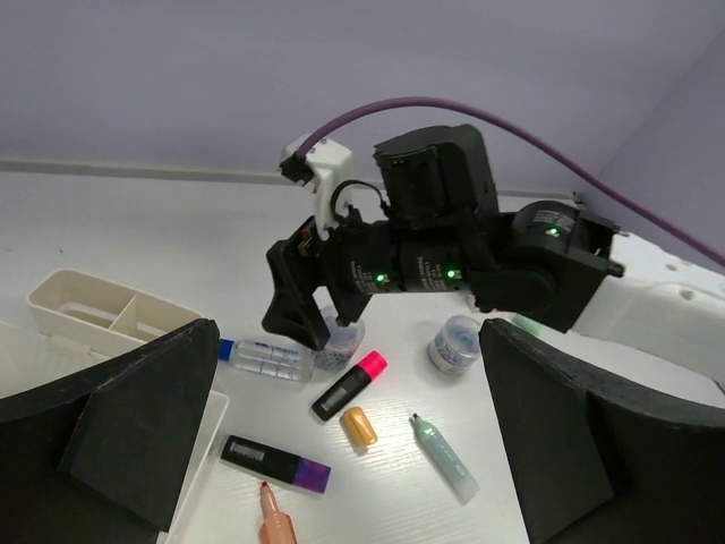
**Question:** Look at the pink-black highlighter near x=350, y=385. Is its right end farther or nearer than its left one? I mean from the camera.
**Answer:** farther

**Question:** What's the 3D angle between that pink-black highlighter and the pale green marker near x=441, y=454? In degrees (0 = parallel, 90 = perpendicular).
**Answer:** 79°

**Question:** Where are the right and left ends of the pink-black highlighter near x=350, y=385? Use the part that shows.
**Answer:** x=382, y=356 and x=317, y=415

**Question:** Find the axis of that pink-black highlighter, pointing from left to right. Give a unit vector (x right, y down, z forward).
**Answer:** x=0.67, y=-0.48, z=0.57

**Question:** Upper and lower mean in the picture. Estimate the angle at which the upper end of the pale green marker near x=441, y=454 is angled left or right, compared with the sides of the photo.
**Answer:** 37° left

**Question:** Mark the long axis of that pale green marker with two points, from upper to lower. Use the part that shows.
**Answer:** x=412, y=415 and x=473, y=497

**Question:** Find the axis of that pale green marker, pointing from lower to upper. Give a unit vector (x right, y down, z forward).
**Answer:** x=-0.57, y=-0.70, z=0.42

